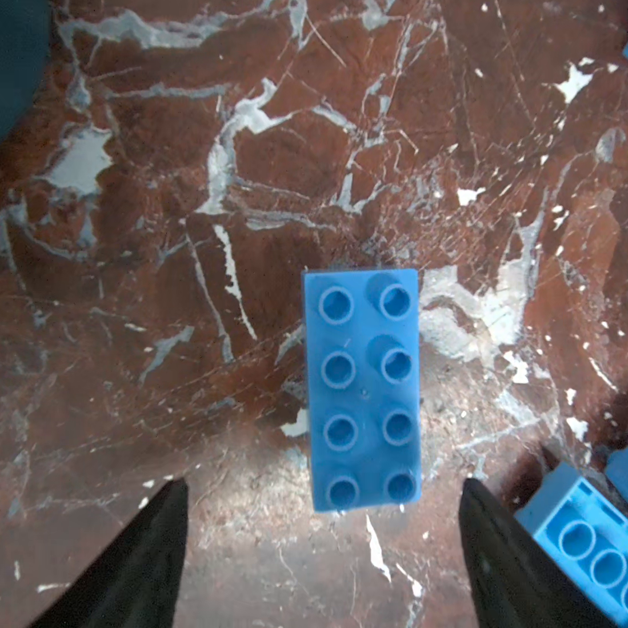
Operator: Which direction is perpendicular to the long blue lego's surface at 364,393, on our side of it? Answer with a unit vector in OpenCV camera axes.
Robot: [0.10, 0.12, -0.99]
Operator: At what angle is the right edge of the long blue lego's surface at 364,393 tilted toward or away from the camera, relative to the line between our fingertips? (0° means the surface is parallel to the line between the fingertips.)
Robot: away by 6°
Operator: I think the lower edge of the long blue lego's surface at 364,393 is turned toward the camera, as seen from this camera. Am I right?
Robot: no
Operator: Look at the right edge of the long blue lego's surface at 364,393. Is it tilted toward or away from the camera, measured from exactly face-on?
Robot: away
